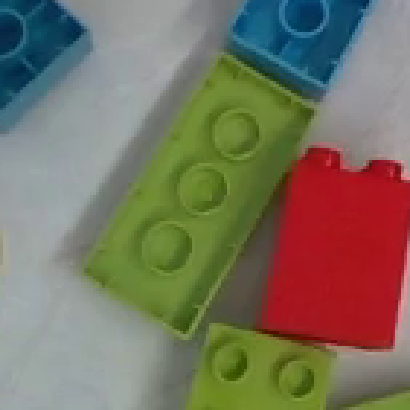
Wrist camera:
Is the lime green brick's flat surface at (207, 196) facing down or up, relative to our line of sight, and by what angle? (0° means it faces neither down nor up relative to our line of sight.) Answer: up by 10°
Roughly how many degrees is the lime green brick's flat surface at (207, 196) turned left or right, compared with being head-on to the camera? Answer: left by 2°
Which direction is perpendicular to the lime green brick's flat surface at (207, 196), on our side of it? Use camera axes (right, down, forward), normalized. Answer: (-0.04, -0.17, -0.99)
